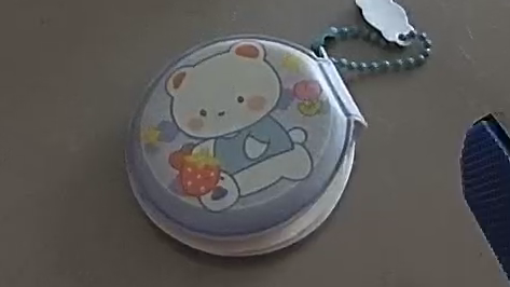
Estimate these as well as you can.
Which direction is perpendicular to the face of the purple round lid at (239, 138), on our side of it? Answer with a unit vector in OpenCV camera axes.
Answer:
[-0.16, -0.42, -0.89]
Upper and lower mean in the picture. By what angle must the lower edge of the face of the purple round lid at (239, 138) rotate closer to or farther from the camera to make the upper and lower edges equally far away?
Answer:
turn it 26 degrees farther from the camera
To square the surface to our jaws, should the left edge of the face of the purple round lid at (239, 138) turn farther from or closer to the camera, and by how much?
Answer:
turn it 15 degrees closer to the camera
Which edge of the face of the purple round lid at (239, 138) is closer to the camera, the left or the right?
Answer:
right
